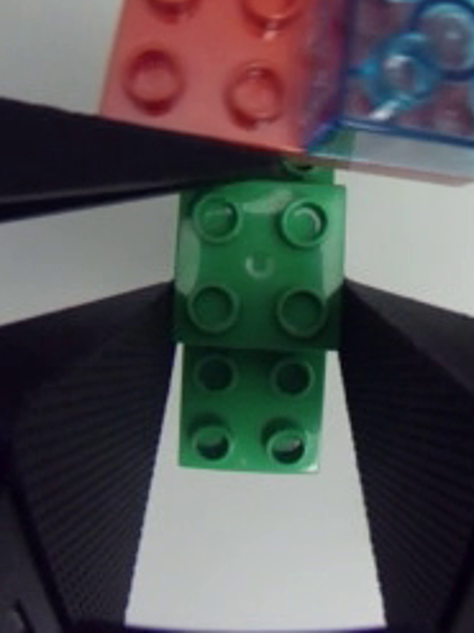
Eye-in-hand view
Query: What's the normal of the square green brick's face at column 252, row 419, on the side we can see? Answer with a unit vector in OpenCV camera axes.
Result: (-0.03, 0.22, -0.98)
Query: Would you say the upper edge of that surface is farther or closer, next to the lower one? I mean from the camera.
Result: closer
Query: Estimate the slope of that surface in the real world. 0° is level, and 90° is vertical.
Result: 23 degrees
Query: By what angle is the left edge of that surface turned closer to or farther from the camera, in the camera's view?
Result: 1 degree farther from the camera
